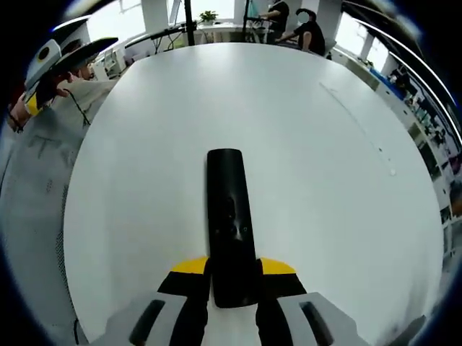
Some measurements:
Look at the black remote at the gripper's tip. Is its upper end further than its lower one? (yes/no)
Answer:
Yes
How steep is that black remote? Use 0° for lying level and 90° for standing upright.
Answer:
1 degree
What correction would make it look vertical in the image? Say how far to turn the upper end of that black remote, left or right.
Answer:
Turn it 4 degrees right
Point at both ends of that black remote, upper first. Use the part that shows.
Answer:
(224, 149) and (236, 307)
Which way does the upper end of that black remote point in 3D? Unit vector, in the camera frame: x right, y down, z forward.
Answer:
x=-0.07, y=-0.86, z=0.50
